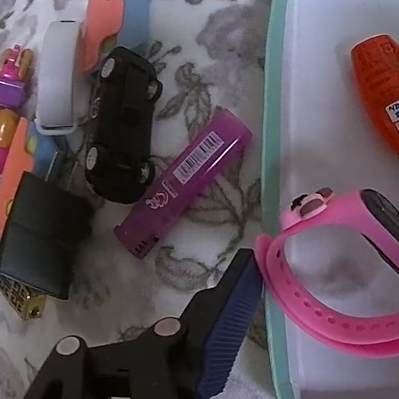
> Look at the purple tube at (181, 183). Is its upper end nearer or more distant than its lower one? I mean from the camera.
nearer
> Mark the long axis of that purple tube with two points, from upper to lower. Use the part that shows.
(240, 121) and (125, 247)
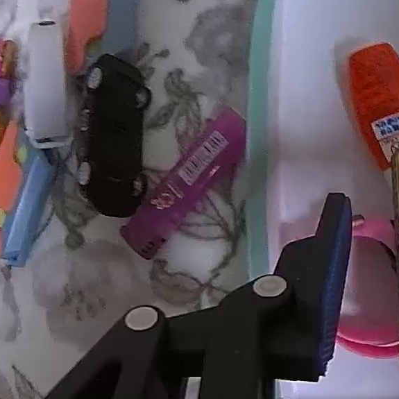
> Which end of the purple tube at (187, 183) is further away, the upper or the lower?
lower
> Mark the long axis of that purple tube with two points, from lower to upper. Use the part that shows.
(133, 249) and (243, 118)
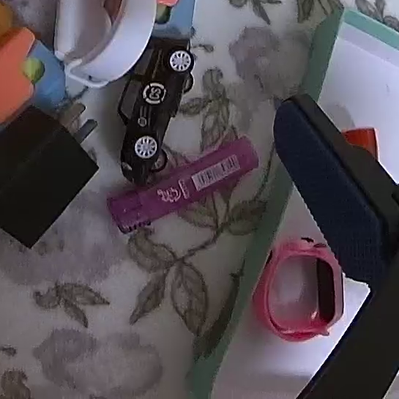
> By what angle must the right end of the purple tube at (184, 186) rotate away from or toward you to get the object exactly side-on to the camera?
turn it toward me by 17°
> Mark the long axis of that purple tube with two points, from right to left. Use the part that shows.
(253, 147) and (113, 219)
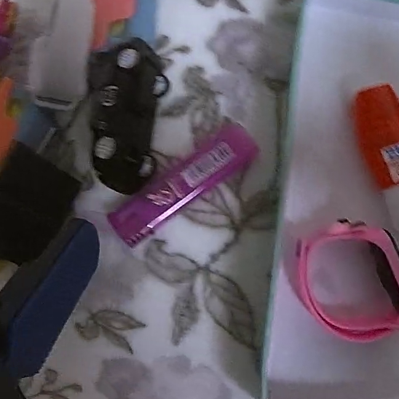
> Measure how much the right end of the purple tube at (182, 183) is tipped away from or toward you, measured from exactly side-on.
away by 1°
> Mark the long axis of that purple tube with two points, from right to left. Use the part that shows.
(248, 133) and (115, 233)
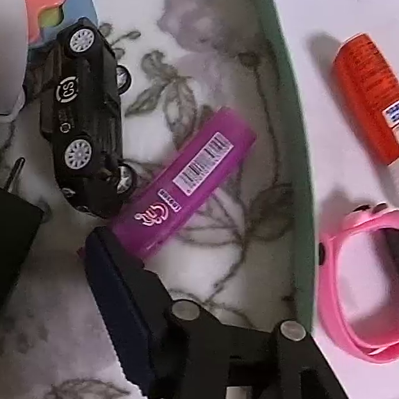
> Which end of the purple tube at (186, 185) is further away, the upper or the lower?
upper
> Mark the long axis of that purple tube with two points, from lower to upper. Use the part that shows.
(125, 248) and (242, 119)
